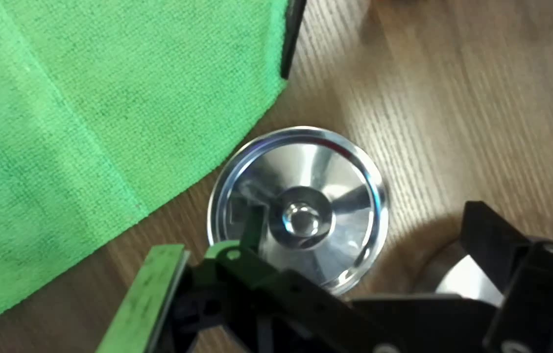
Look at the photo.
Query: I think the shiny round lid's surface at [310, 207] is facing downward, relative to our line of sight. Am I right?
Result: Yes
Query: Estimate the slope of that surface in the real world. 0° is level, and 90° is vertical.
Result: 2°
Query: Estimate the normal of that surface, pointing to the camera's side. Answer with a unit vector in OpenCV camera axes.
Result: (0.04, 0.10, -0.99)
